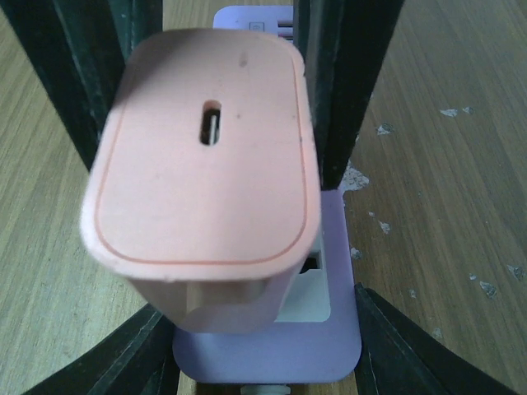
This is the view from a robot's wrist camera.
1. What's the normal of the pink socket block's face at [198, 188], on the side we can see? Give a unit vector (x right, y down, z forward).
[0.05, -0.51, -0.86]
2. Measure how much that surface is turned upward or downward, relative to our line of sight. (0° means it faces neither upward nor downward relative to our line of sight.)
33 degrees up
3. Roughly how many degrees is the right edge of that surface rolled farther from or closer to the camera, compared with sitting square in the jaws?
3 degrees farther
